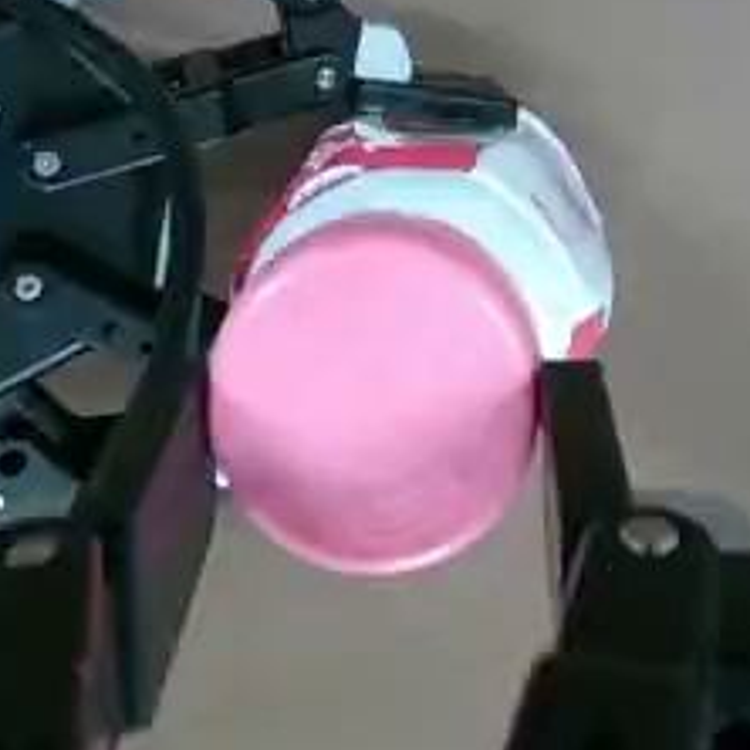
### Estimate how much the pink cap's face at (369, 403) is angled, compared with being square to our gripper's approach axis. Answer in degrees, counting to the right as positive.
1

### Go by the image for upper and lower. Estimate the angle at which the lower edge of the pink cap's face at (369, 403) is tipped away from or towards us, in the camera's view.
18° away

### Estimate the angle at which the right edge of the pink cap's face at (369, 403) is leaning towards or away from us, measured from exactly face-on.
3° towards

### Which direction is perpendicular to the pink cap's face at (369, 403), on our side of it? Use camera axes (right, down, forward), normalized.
[-0.05, 0.29, -0.96]

